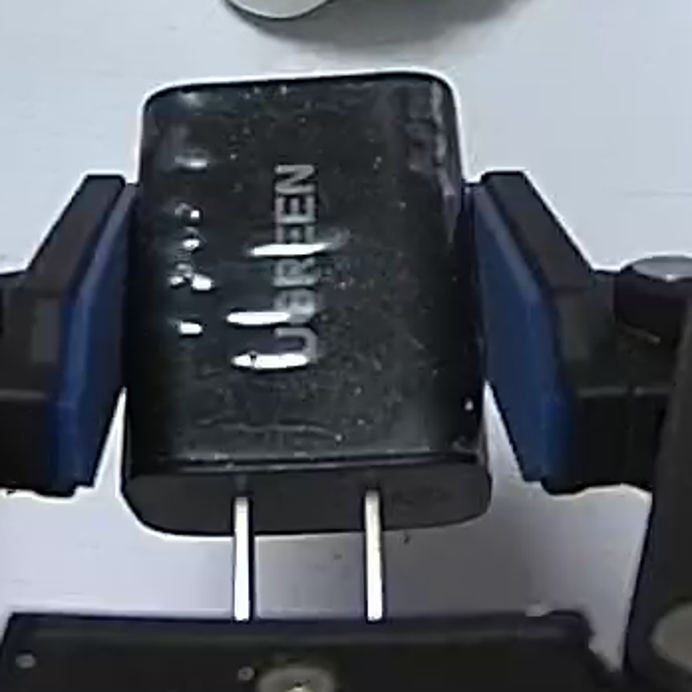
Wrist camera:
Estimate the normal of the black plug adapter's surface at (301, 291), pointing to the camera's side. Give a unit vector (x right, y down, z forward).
x=-0.01, y=-0.41, z=-0.91
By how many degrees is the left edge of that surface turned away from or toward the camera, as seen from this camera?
2 degrees away
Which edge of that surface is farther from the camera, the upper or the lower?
Upper
